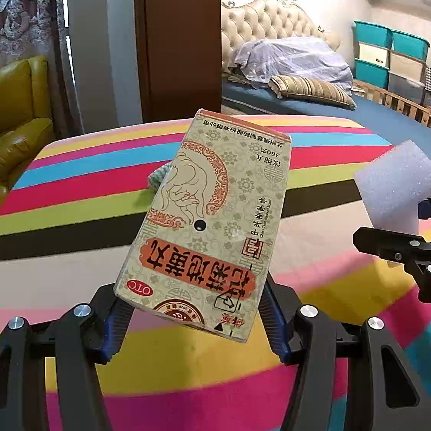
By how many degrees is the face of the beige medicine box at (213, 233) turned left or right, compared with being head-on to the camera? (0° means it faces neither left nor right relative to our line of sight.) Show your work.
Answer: Normal (right, down, forward): x=0.10, y=-0.35, z=-0.93
Result: 6 degrees right
